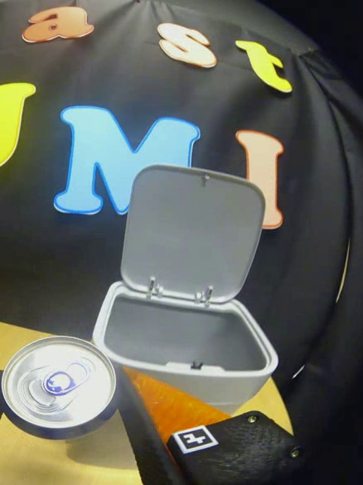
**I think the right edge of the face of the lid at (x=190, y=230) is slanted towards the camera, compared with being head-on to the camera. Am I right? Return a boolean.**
false

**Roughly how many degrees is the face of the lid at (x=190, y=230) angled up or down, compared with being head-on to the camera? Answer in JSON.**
{"direction": "down", "degrees": 15}

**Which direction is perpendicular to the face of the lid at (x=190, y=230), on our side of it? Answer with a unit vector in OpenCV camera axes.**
(0.19, 0.30, -0.94)

